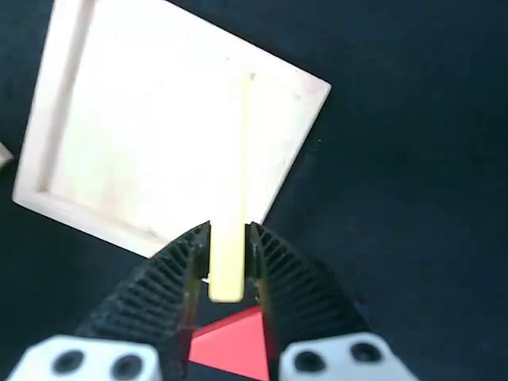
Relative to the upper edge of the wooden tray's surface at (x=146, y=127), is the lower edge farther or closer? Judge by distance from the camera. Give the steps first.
Normal (right, down, forward): (0.01, 0.35, -0.94)
Result: farther
